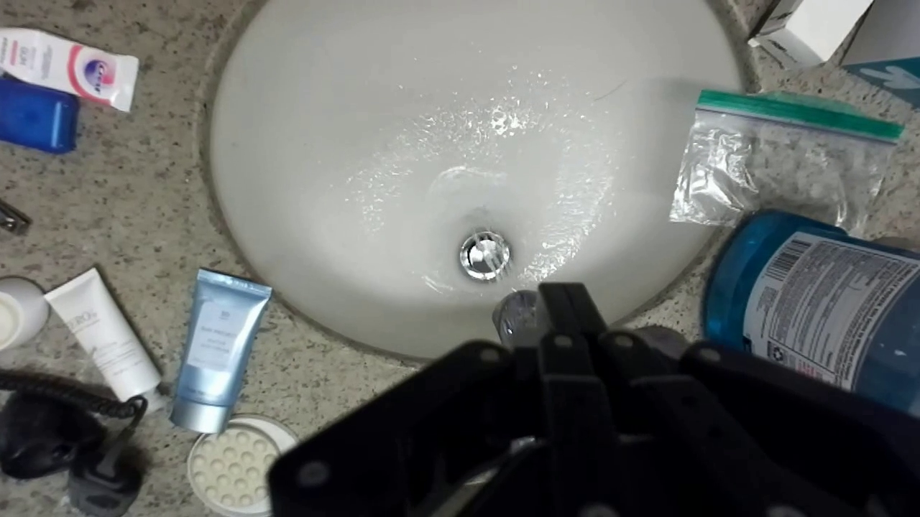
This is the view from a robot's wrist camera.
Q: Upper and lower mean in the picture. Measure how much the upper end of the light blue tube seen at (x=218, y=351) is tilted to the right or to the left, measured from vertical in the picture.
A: 14 deg right
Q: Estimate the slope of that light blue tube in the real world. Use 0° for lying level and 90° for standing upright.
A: 8 deg
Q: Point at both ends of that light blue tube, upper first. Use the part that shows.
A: (x=237, y=276) and (x=197, y=432)
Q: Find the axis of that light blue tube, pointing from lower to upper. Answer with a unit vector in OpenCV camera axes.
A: (0.26, -0.97, -0.02)
